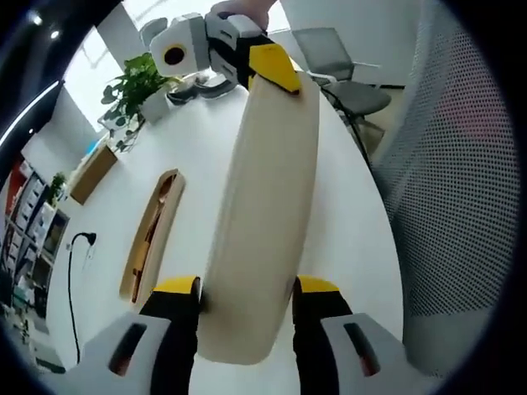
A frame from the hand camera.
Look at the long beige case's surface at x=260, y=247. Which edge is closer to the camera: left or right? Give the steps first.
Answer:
Normal (right, down, forward): [0.22, -0.18, -0.96]
Result: left
